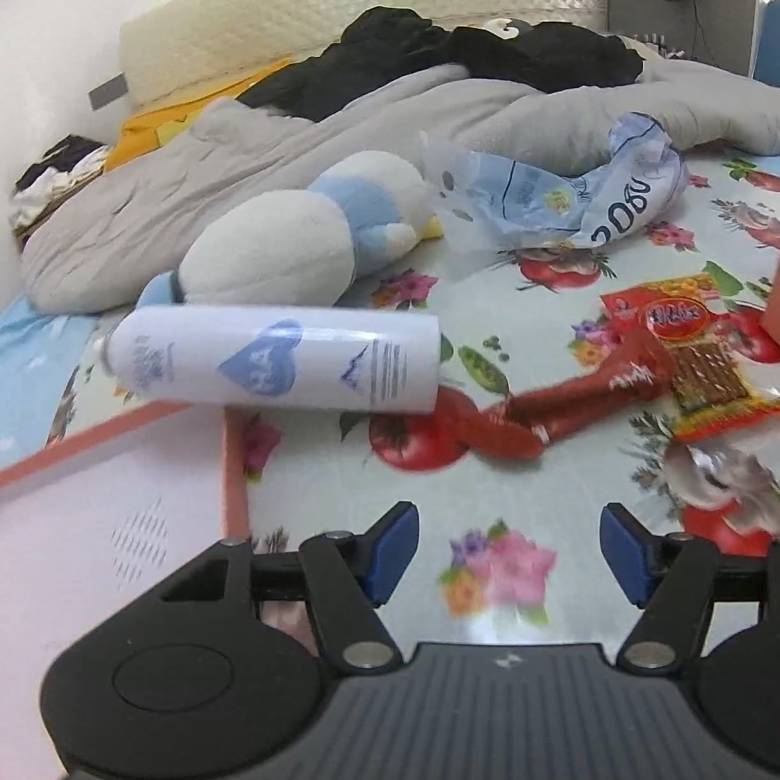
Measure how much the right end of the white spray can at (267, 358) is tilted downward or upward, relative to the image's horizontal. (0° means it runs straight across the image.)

downward by 5 degrees

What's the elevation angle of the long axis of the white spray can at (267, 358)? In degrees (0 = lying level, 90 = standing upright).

15 degrees

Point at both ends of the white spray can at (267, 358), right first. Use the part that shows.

(438, 373) and (100, 346)

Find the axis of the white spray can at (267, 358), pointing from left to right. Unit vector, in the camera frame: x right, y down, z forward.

[1.00, 0.09, -0.02]

